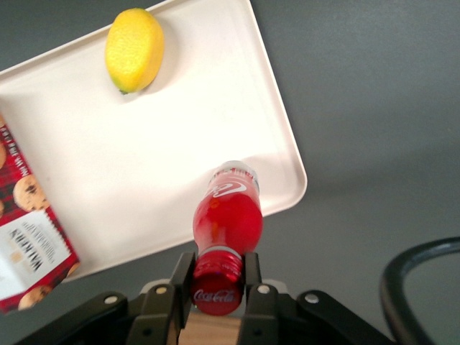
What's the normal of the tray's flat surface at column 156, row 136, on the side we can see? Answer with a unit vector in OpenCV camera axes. x=-0.03, y=0.21, z=-0.98
